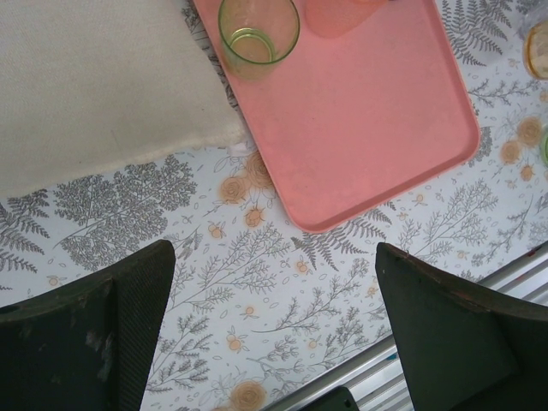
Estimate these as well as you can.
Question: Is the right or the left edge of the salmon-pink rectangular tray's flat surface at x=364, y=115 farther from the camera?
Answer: Right.

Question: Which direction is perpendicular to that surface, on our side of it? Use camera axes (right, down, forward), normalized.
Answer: x=0.19, y=0.04, z=-0.98

